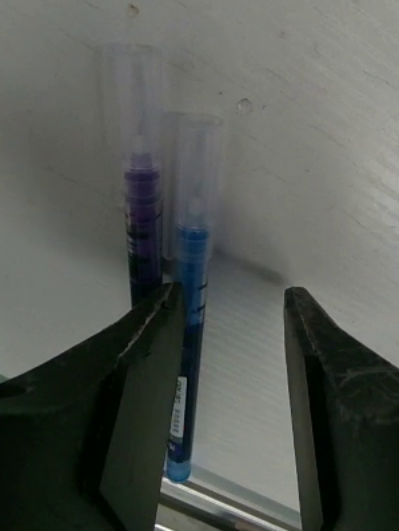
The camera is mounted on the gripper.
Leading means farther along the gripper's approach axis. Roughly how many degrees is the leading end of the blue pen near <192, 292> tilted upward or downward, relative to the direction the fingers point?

66° up

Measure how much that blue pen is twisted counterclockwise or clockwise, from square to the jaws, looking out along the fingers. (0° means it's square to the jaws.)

6° CW

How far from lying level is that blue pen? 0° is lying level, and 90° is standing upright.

4°

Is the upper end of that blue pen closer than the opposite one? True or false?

True

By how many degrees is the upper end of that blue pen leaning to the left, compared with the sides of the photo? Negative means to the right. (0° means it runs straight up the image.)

-3

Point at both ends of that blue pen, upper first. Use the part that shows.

<200, 115> and <183, 482>

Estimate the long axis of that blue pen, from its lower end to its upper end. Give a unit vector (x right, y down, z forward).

(0.04, -0.87, -0.50)

